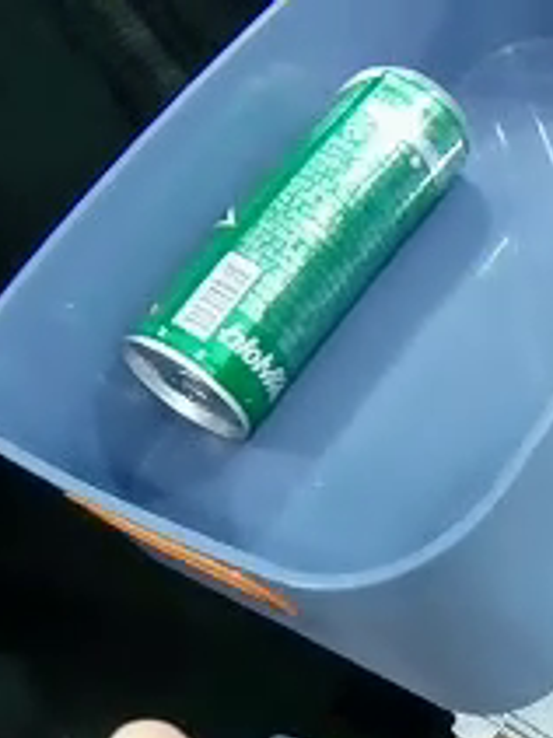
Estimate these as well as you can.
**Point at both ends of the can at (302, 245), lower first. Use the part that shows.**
(170, 407) and (442, 90)

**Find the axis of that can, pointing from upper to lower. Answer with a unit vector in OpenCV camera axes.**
(-0.58, 0.76, -0.29)

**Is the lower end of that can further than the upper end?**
No.

